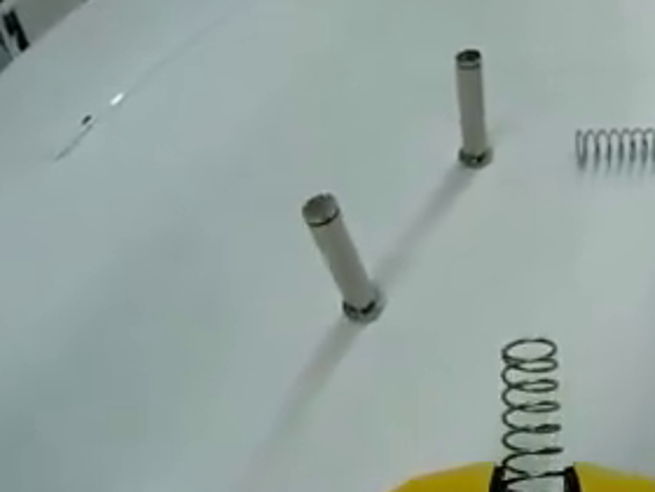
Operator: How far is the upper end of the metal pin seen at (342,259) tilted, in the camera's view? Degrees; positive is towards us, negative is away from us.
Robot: 51
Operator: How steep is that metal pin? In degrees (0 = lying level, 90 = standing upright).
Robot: 89°.
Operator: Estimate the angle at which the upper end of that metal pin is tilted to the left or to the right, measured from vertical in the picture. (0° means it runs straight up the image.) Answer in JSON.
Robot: {"direction": "left", "degrees": 25}
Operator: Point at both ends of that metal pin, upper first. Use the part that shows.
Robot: (313,197) and (372,320)
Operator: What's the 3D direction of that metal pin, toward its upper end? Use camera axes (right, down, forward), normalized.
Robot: (-0.30, -0.60, -0.74)
